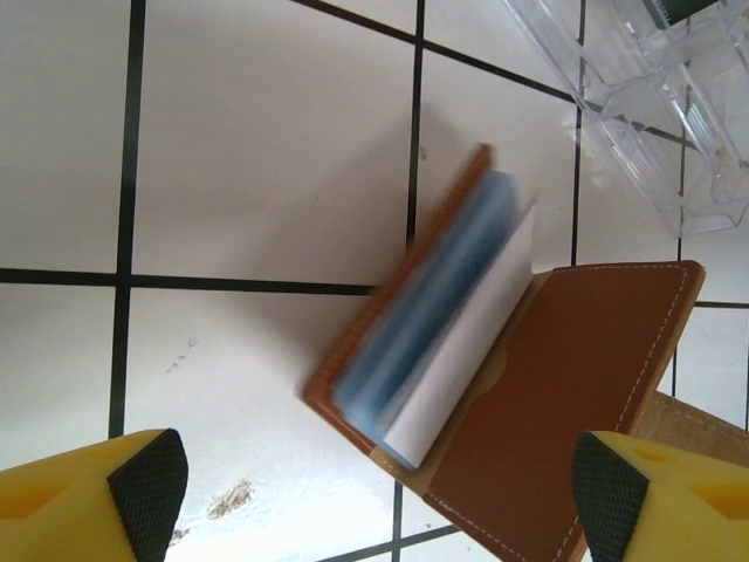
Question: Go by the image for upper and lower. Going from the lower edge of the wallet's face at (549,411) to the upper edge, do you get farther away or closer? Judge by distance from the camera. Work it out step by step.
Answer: Normal (right, down, forward): (-0.64, -0.62, -0.45)
Result: farther away

